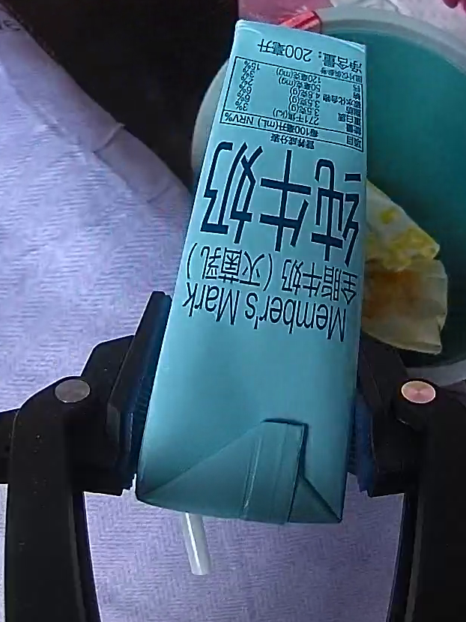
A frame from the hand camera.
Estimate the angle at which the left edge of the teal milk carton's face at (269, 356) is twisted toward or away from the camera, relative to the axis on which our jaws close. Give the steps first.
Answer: Normal (right, down, forward): [0.04, -0.18, -0.98]
Line between the fingertips: [1.00, 0.01, -0.01]
Result: Toward the camera by 2 degrees
